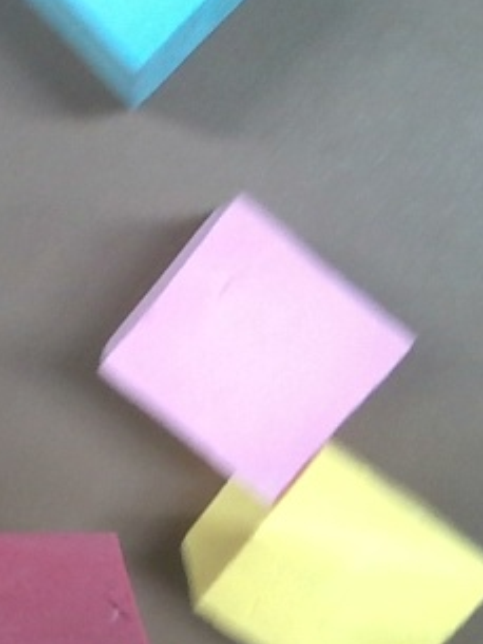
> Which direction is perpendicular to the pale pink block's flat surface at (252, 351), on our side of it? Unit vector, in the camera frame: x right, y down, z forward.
x=0.14, y=0.09, z=-0.99
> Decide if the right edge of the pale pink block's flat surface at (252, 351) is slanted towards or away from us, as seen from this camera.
away
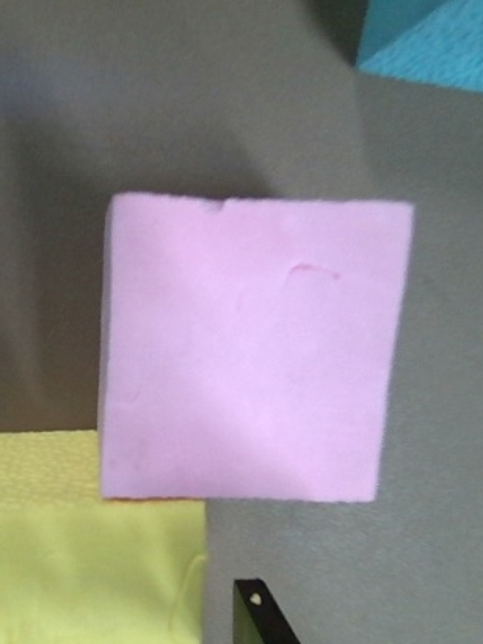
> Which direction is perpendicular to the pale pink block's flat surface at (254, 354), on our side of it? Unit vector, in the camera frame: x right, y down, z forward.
x=0.24, y=0.11, z=-0.96
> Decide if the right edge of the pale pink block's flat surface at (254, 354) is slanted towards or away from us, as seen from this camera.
away
